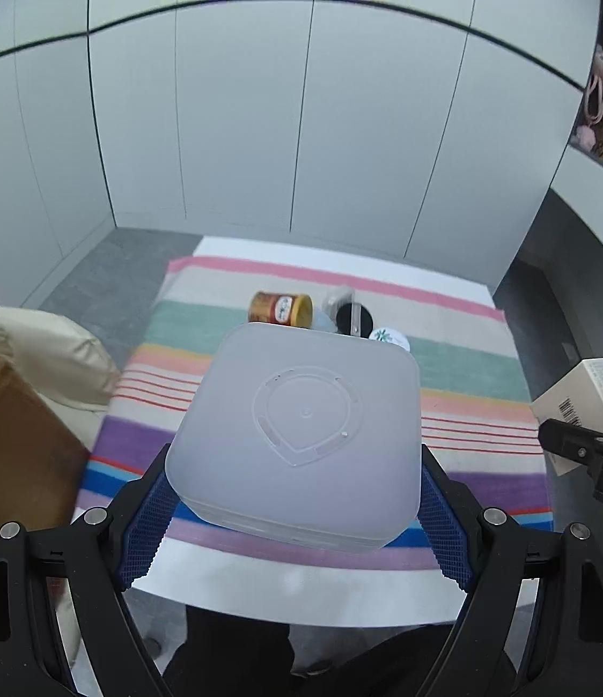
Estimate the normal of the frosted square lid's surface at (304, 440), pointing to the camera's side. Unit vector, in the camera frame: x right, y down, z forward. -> (0.02, -0.60, -0.80)
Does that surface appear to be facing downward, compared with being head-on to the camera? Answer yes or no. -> No.
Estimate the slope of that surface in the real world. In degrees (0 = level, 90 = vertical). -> 5°.
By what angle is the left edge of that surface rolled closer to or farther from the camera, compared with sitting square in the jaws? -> Farther from the camera by 1°.
